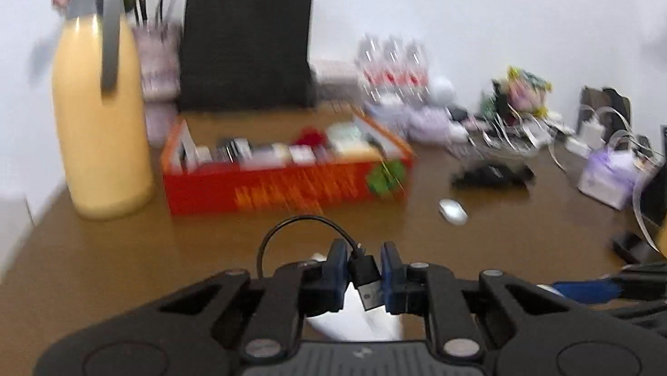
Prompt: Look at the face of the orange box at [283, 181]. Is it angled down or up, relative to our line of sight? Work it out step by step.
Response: Normal (right, down, forward): (0.30, 0.48, -0.83)
Result: Down

